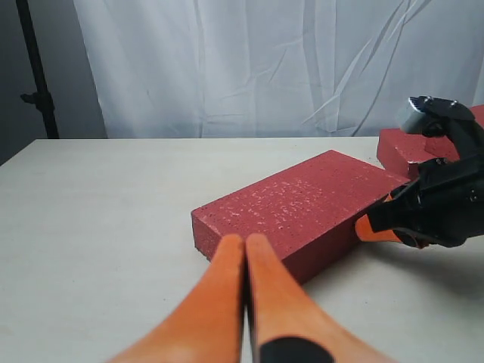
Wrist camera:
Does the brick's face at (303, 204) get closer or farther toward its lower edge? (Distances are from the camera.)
Closer.
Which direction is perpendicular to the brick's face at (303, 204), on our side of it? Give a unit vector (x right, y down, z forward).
x=-0.03, y=-0.87, z=-0.49
